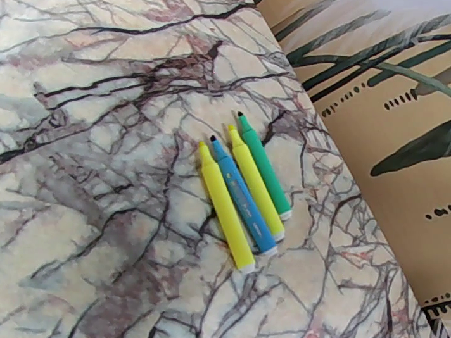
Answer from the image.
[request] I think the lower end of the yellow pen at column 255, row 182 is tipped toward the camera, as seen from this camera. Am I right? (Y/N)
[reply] Y
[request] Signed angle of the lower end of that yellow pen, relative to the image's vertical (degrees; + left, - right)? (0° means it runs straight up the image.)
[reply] -24
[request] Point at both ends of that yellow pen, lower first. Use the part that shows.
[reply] column 281, row 239 and column 229, row 125
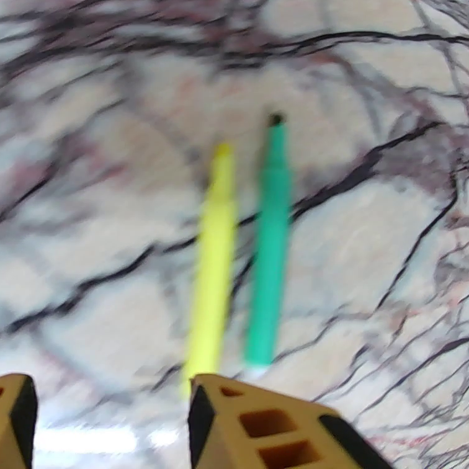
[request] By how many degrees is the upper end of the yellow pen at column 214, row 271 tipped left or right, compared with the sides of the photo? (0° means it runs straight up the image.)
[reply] 6° right
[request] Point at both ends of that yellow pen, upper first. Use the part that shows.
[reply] column 224, row 143 and column 197, row 395
